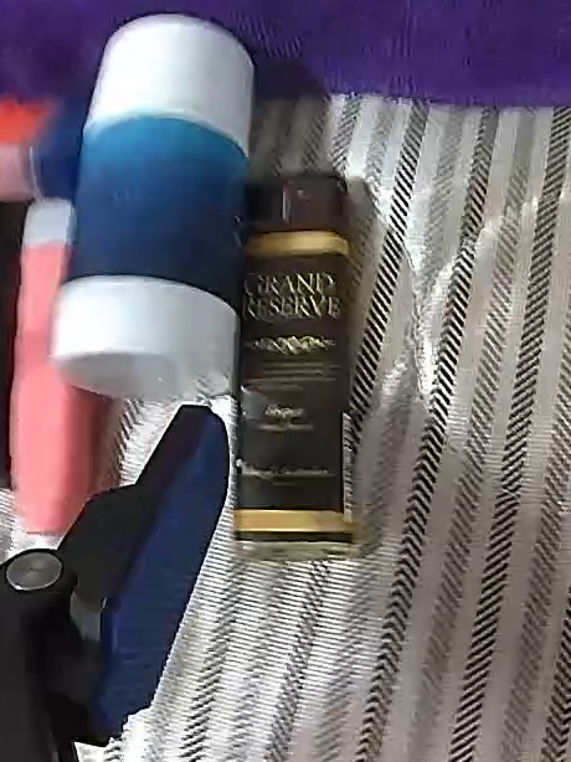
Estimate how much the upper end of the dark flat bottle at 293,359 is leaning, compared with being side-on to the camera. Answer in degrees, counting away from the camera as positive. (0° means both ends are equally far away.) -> 18
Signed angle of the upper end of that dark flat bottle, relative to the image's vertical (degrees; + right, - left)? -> 3
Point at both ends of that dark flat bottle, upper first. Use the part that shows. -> 304,167 and 287,551
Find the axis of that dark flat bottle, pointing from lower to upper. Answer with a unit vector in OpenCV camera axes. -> [0.05, -0.96, 0.26]
